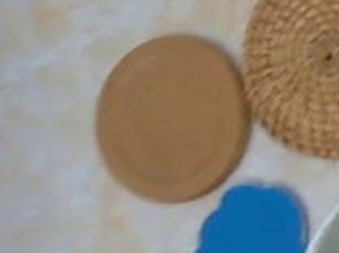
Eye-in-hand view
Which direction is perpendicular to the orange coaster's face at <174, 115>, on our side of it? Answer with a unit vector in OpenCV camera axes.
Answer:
[-0.71, -0.07, -0.70]
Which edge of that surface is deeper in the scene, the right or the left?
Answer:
the left edge
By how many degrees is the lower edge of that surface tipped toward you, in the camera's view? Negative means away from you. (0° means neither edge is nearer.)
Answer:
7
